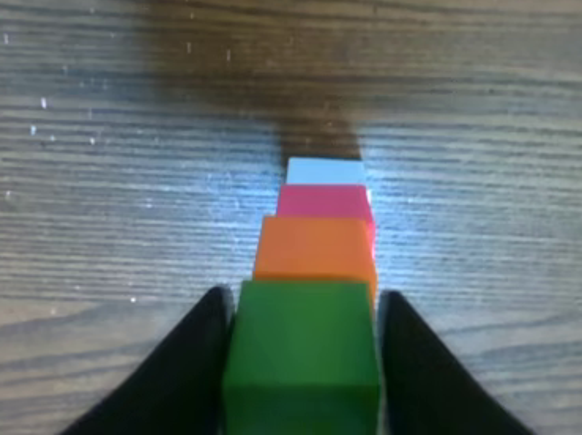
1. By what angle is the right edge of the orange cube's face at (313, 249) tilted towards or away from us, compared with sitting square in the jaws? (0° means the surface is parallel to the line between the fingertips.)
Towards by 1°.
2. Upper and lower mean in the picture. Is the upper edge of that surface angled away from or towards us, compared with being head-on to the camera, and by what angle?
Away by 56°.
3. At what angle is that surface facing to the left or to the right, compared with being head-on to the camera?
Right by 1°.
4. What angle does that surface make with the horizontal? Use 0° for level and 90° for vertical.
85°.
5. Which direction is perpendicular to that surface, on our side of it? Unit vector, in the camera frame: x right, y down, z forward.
x=-0.01, y=-0.86, z=-0.51
